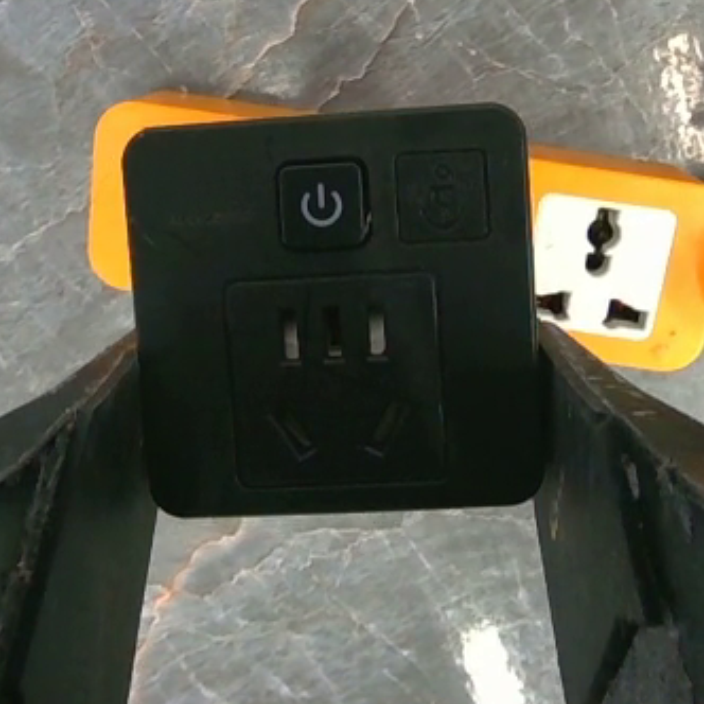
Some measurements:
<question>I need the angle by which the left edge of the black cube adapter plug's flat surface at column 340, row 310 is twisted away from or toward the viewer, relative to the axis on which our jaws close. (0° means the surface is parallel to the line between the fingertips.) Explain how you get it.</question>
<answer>Normal (right, down, forward): (-0.04, 0.18, -0.98)
Line between the fingertips: (1.00, 0.00, -0.01)
Result: 2 degrees away</answer>
